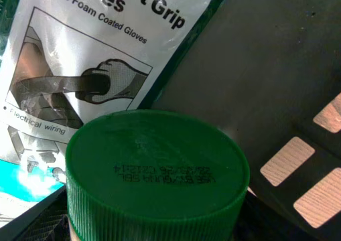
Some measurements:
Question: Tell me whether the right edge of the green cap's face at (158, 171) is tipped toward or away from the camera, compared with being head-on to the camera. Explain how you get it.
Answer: Normal (right, down, forward): [0.14, -0.81, -0.57]
Result: away from the camera

